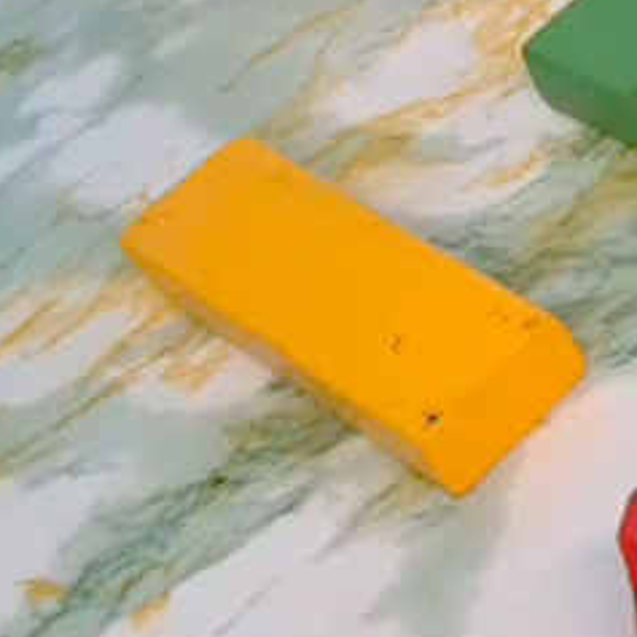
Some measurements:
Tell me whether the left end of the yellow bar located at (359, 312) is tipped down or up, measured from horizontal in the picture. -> up
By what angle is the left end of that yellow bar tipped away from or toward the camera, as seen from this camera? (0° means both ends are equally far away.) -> 48 deg away from the camera
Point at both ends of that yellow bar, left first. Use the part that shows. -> (164, 178) and (539, 436)
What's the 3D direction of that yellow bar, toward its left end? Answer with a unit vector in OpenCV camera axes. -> x=-0.54, y=-0.39, z=0.74
